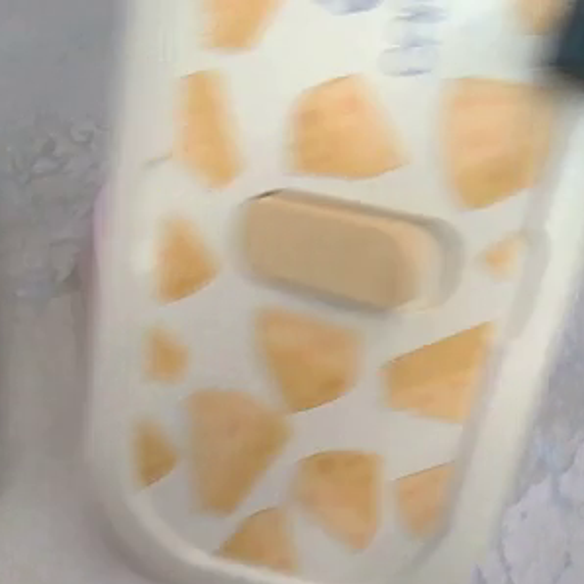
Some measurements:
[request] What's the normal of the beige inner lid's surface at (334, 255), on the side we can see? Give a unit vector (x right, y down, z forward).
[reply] (-0.15, 0.20, -0.97)
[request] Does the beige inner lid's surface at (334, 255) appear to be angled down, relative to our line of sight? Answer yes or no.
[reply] Yes.
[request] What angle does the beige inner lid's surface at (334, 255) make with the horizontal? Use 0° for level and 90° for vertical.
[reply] 50 degrees.
